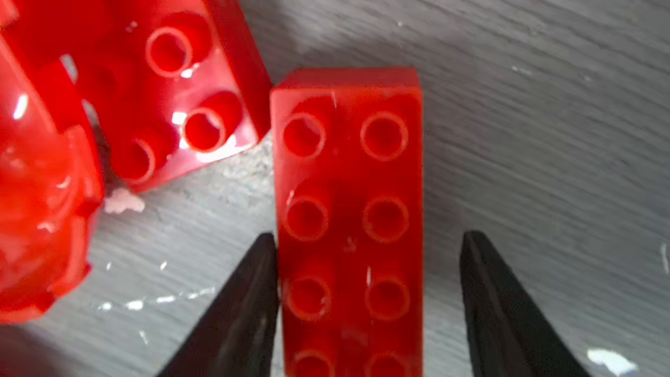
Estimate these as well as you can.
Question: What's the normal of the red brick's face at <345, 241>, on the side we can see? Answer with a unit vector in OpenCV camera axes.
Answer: [-0.14, 0.43, -0.89]

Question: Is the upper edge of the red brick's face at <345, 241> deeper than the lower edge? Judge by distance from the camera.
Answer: no

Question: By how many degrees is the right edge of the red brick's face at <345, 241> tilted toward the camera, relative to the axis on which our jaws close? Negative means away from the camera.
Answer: 2

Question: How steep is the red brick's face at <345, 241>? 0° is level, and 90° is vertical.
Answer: 3°

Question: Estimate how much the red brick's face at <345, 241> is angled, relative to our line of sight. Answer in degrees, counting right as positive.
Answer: -7

